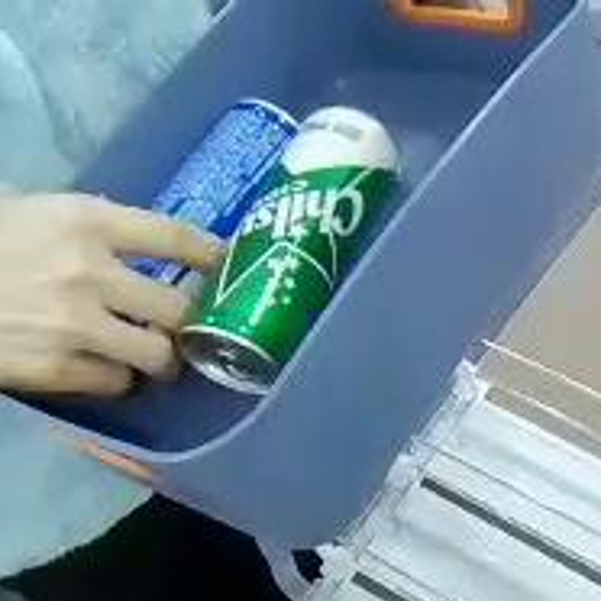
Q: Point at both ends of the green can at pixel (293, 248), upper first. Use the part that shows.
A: (375, 119) and (216, 380)
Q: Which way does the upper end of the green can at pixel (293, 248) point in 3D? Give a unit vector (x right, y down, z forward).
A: x=0.45, y=-0.81, z=0.39
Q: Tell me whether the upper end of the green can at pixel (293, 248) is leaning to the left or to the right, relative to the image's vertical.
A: Right
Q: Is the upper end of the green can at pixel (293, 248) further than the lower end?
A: Yes
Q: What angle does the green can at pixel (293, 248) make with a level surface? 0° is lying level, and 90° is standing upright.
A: 2 degrees
